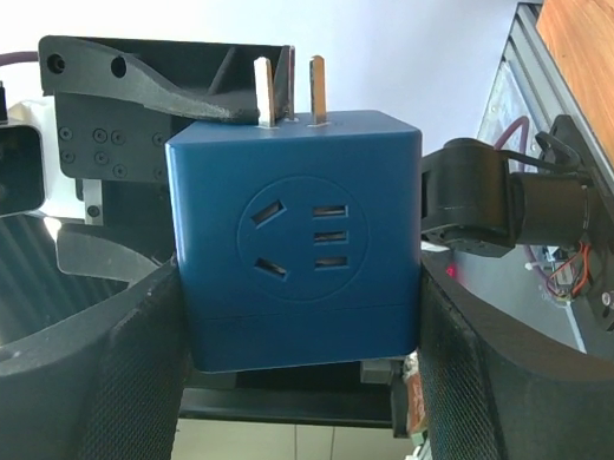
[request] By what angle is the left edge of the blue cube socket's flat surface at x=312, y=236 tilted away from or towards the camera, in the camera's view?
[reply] Towards the camera by 3 deg.
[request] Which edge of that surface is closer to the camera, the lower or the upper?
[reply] The upper edge.
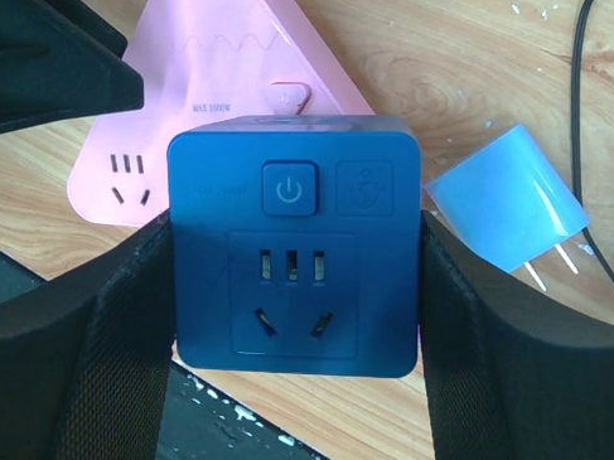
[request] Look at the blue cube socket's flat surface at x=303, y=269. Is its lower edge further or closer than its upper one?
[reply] Further.
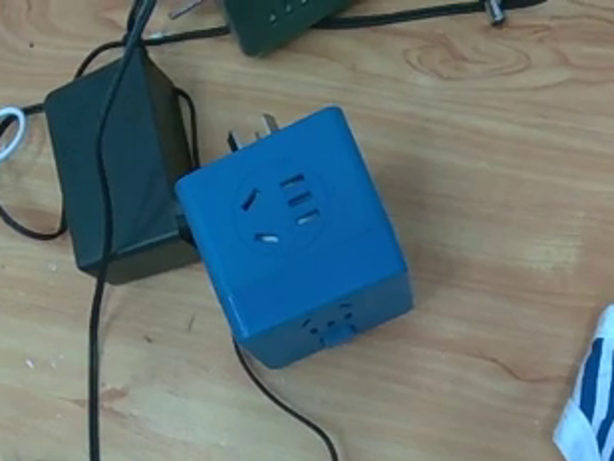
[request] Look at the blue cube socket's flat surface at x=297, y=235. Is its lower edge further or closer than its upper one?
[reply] Closer.
